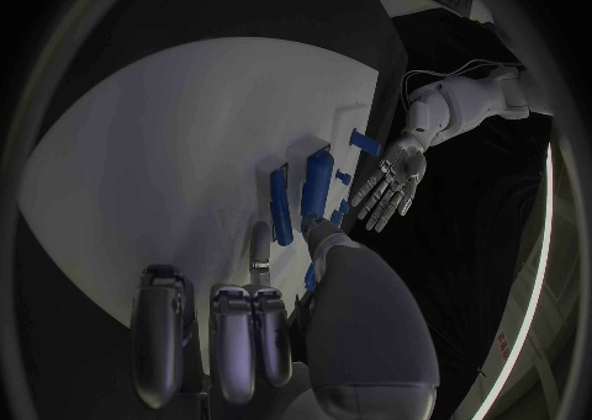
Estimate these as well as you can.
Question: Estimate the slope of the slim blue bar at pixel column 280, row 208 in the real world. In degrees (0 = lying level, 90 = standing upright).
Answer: 11 degrees

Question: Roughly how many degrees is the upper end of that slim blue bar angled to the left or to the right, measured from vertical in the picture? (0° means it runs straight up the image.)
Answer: left by 8 degrees

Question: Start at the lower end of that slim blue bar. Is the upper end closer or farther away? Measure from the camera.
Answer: closer

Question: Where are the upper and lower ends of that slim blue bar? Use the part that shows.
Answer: column 275, row 170 and column 285, row 245

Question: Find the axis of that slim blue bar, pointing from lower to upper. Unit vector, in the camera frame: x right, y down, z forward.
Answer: (-0.09, -0.85, -0.51)

